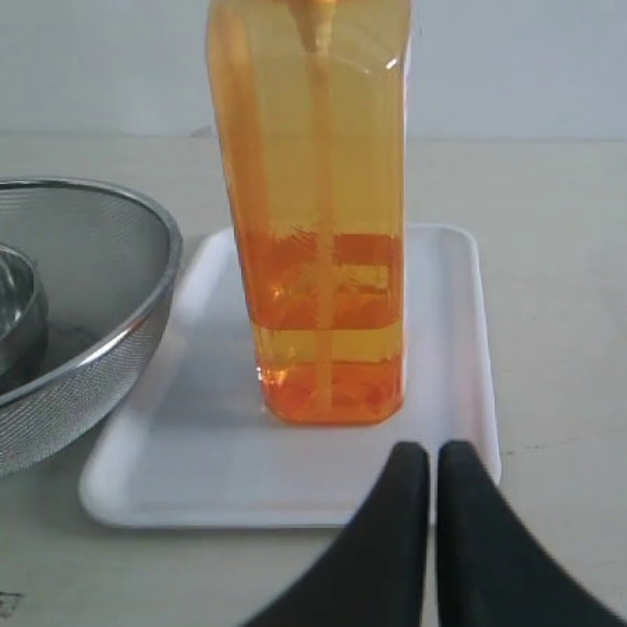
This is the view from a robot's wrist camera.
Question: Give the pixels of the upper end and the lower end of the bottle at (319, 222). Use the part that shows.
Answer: (293, 0) and (343, 425)

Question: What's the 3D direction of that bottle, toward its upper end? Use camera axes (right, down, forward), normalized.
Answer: (-0.11, -0.79, -0.60)

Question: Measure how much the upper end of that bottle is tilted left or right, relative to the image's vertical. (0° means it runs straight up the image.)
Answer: 7 degrees left

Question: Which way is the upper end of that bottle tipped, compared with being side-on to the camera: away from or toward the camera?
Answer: Toward

